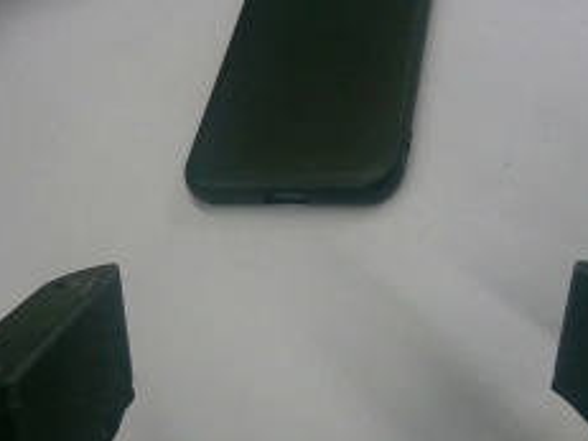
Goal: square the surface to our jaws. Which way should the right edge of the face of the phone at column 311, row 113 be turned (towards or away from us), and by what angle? Turn it 17° away from us.
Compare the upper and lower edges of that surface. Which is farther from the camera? The upper edge.
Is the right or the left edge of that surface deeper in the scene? The left edge.
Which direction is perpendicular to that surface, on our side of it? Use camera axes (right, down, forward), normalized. (-0.30, -0.54, -0.79)
